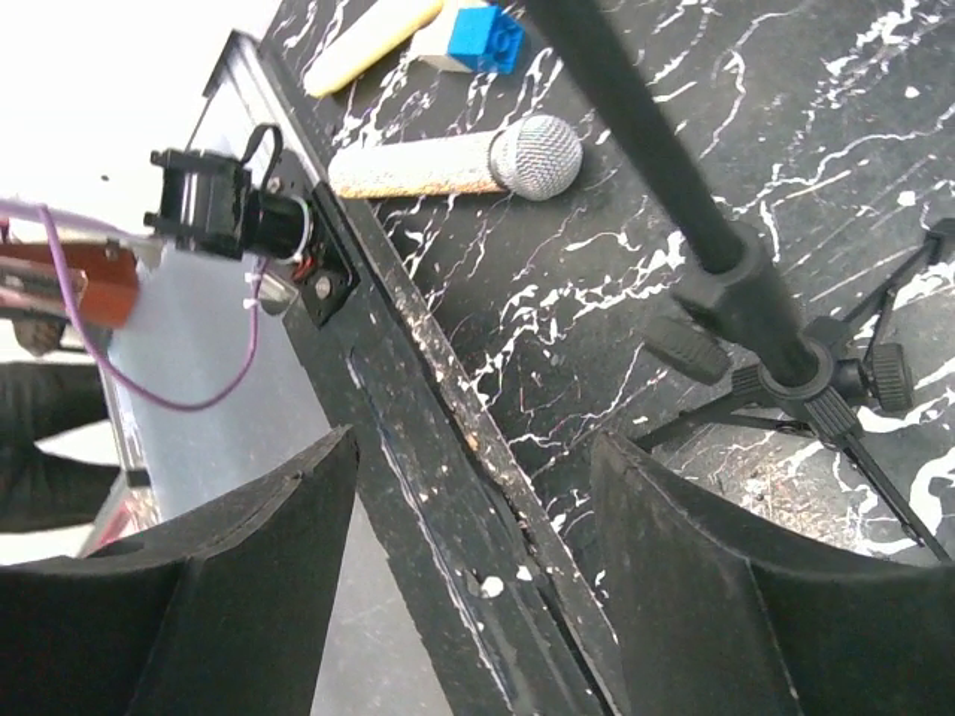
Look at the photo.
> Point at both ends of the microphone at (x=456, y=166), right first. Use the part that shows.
(x=582, y=153) and (x=329, y=179)
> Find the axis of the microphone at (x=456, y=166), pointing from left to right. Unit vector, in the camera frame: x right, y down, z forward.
(0.69, 0.16, -0.70)
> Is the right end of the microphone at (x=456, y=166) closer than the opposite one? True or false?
True
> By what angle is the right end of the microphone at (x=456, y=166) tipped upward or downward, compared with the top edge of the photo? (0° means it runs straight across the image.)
Up by 6 degrees
